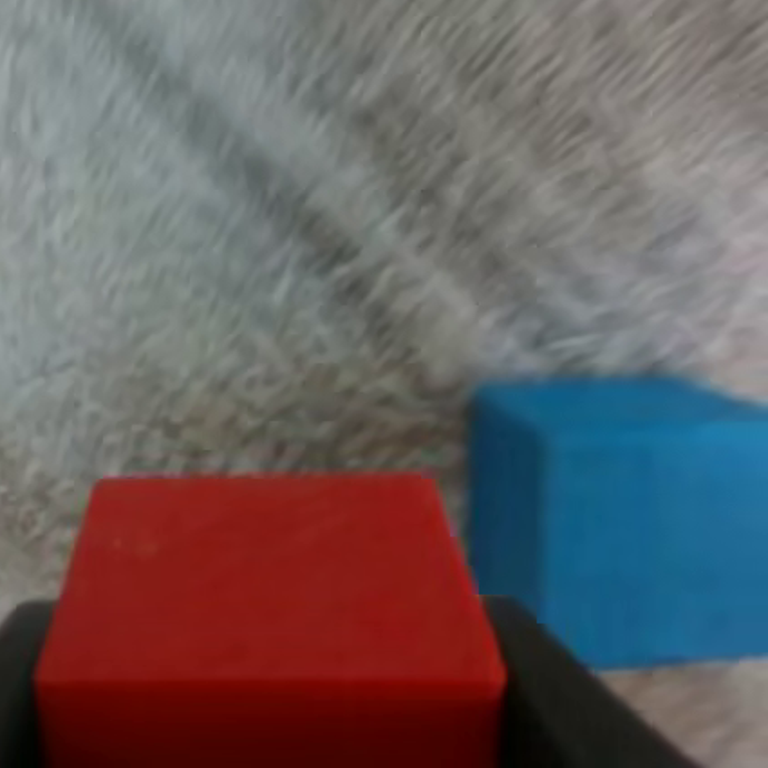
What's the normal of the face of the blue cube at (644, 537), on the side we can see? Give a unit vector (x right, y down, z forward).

x=0.20, y=0.21, z=-0.96

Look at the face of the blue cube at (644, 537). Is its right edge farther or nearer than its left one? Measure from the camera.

Farther.

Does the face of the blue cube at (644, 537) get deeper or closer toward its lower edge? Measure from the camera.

Deeper.

